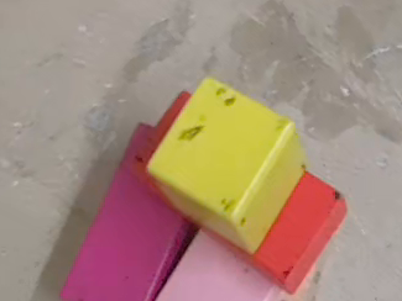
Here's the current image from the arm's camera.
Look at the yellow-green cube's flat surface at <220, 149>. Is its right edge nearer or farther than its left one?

Nearer

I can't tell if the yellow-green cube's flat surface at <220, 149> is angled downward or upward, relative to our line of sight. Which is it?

Upward

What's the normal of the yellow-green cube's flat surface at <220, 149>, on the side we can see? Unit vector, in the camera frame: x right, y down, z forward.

(-0.20, -0.35, -0.91)

